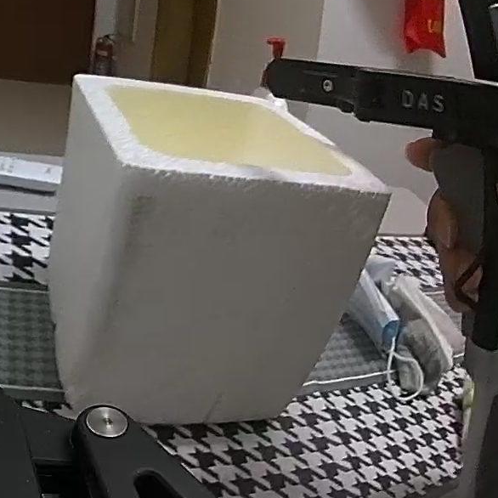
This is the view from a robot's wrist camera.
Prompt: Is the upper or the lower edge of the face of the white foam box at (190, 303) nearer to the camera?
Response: The upper edge.

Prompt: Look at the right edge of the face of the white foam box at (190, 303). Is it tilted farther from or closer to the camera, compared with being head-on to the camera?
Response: Farther from the camera.

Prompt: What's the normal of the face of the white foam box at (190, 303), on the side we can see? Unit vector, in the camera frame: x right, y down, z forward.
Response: (0.39, 0.52, -0.76)

